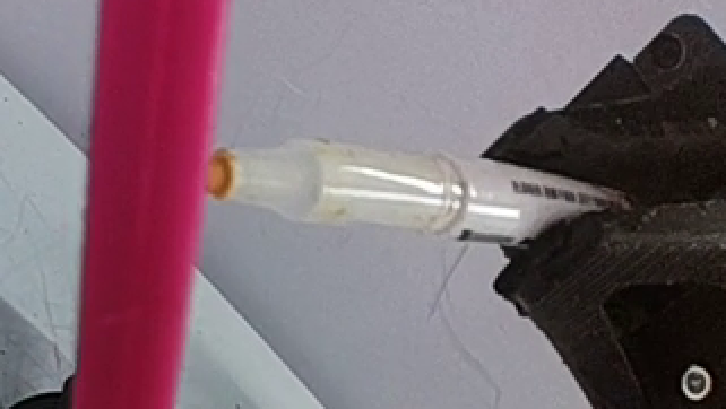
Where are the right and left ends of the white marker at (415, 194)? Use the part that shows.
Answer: (624, 218) and (207, 181)
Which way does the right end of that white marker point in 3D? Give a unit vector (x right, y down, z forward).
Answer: (0.74, 0.03, 0.68)
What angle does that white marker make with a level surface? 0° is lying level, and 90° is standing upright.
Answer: 27°.
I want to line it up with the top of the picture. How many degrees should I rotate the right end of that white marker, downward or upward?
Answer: Turn it up by 5°.
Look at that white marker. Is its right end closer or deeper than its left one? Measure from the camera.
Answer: Deeper.
